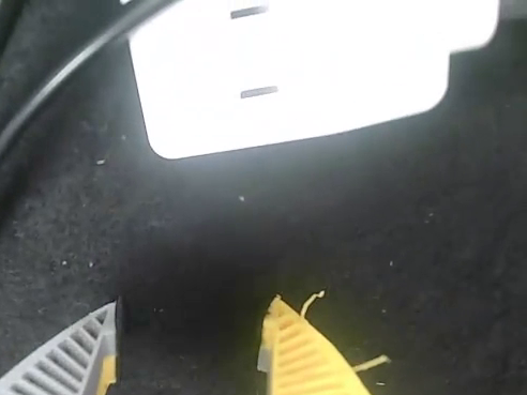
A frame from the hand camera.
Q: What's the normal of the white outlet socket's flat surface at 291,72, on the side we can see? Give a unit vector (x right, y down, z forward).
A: [0.12, 0.31, -0.94]
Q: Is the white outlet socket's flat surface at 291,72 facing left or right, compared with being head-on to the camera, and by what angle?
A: 10 deg right.
